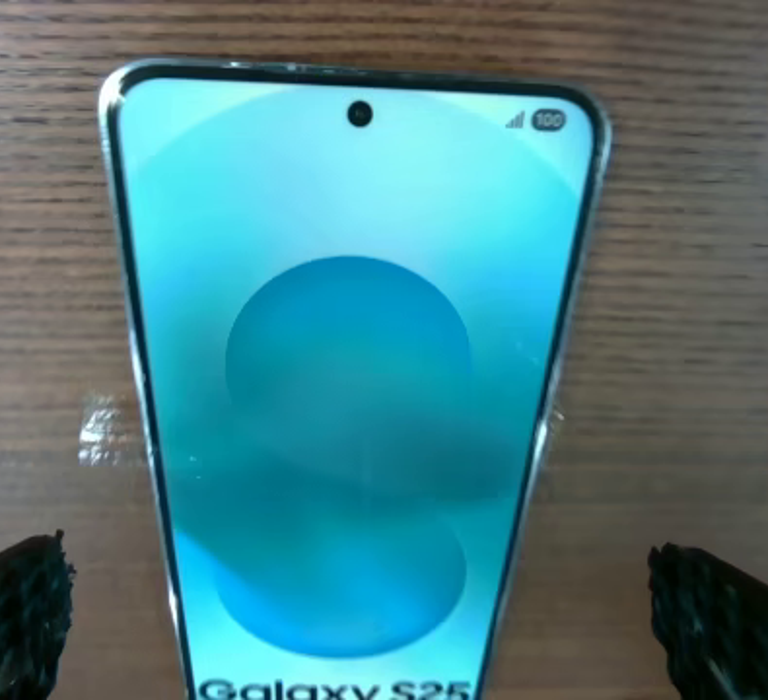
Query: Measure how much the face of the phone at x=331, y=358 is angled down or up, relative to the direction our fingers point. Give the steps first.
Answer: Normal (right, down, forward): (0.07, 0.47, -0.88)
Fingers: (-0.01, -0.44, 0.90)
Result: down by 2 deg
